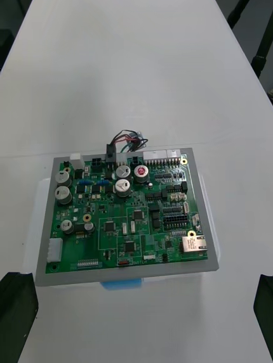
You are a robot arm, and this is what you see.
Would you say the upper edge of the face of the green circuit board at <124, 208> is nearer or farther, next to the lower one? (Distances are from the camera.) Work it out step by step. Normal (right, down, forward): x=-0.06, y=-0.49, z=-0.87
Result: farther
